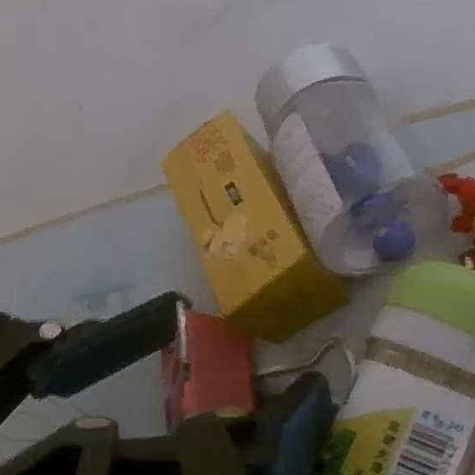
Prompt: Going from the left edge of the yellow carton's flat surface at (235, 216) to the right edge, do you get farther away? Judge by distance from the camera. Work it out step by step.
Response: Normal (right, down, forward): [-0.52, -0.37, -0.76]
Result: no

